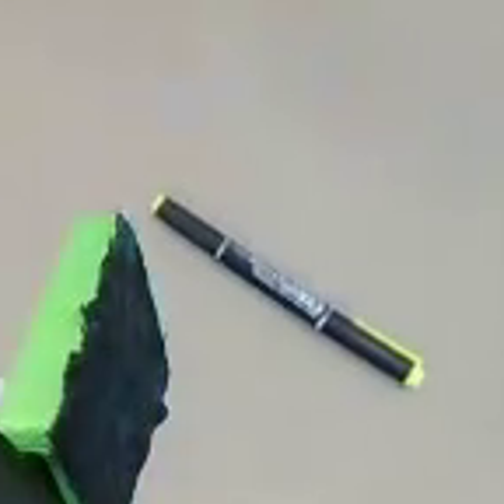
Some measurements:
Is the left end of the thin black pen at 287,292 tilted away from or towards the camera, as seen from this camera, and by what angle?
2° away
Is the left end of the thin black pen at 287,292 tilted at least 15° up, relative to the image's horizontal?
yes
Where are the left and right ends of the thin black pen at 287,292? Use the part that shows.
155,202 and 422,379
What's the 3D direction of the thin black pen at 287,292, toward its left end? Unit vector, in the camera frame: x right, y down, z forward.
[-0.82, -0.56, 0.08]
